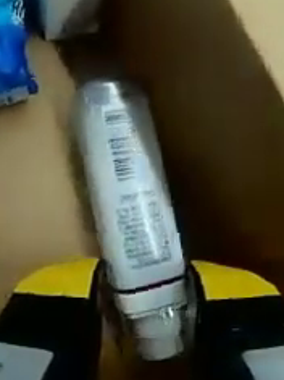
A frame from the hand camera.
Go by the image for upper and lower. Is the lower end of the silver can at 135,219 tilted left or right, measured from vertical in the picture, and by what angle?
12 degrees right.
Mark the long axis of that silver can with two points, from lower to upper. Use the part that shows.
166,359 and 107,76
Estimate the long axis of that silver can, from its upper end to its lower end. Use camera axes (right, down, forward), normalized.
(0.20, 0.98, 0.01)
